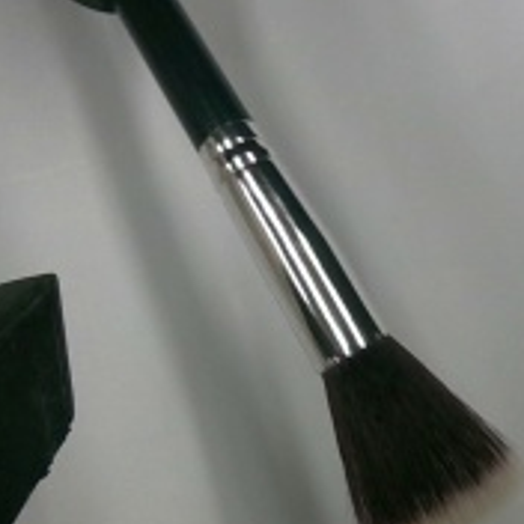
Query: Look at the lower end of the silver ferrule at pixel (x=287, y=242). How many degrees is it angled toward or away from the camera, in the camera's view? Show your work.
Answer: Ends: lower (x=352, y=354); upper (x=221, y=127)
Axis, upper to lower (right, down, forward): (0.46, 0.83, -0.31)
Result: Toward the camera by 19°
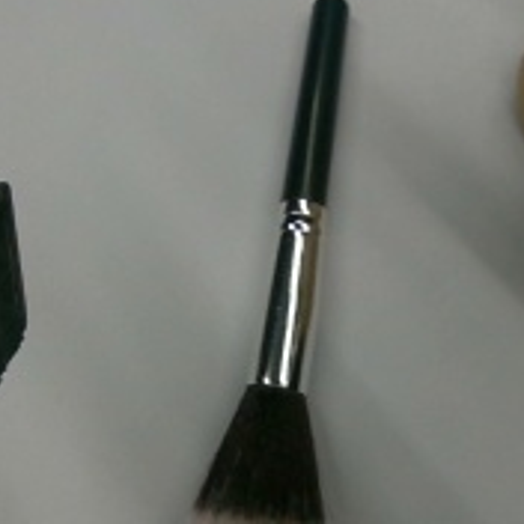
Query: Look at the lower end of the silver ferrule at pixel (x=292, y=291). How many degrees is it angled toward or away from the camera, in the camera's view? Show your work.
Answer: Ends: lower (x=277, y=386); upper (x=307, y=200)
Axis, upper to lower (right, down, forward): (-0.17, 0.89, -0.41)
Result: Toward the camera by 23°
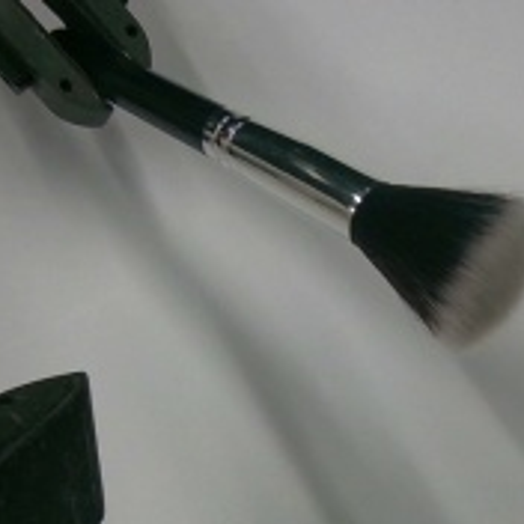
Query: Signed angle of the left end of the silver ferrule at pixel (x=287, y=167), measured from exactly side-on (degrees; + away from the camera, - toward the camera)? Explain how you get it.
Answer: Ends: left (x=206, y=128); right (x=364, y=205)
Axis, right to left (right, down, forward): (-0.66, -0.39, 0.64)
Result: 42
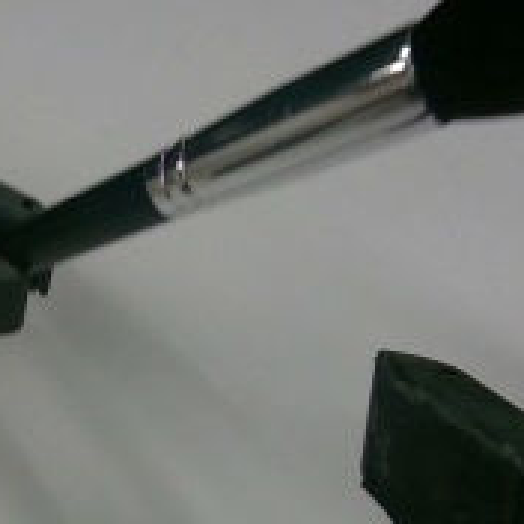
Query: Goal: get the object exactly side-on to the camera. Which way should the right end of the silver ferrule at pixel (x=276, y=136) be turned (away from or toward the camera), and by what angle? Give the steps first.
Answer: Ends: right (x=423, y=73); left (x=148, y=191)
Axis, left to right (right, down, forward): (0.81, -0.21, -0.55)
Result: Turn it away from the camera by 31°
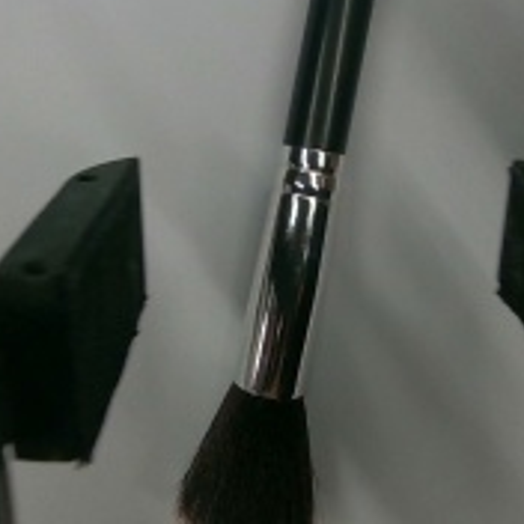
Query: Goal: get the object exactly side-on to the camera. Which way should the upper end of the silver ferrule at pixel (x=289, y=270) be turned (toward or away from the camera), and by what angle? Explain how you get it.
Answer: Ends: upper (x=310, y=148); lower (x=267, y=397)
Axis, lower to upper (right, down, forward): (0.17, -0.98, -0.12)
Result: Turn it away from the camera by 7°
